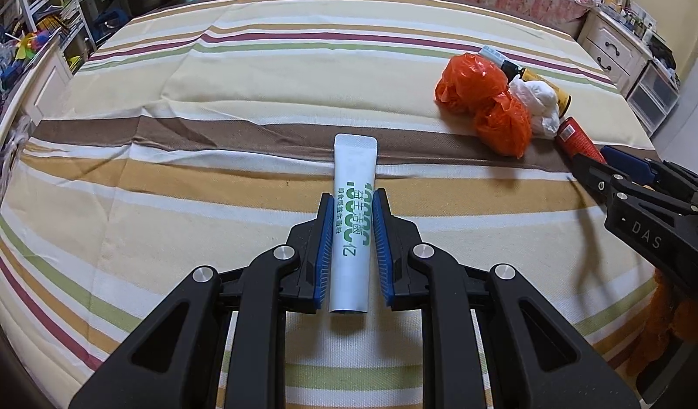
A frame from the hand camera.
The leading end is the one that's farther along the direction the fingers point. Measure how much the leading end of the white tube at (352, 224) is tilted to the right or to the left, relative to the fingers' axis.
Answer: 3° right
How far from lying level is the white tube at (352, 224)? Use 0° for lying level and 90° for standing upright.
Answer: 0°
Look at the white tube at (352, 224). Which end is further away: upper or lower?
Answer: Upper
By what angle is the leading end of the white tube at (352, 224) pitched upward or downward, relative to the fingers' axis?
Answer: 35° up
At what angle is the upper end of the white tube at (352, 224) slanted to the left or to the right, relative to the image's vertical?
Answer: 2° right
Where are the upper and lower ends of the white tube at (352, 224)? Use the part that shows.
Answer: (356, 134) and (349, 312)
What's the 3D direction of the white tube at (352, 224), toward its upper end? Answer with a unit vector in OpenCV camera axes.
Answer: [0.04, -0.91, 0.42]
